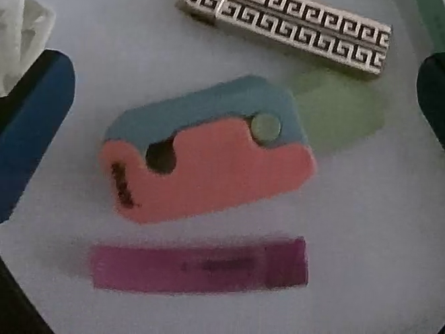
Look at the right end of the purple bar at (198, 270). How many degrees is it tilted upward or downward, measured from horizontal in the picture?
1° upward.
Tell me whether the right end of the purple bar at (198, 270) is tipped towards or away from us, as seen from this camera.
Towards us.
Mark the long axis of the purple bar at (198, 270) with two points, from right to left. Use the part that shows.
(307, 262) and (89, 264)
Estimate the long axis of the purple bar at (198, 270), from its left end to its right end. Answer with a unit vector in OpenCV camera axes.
[0.99, -0.07, -0.09]
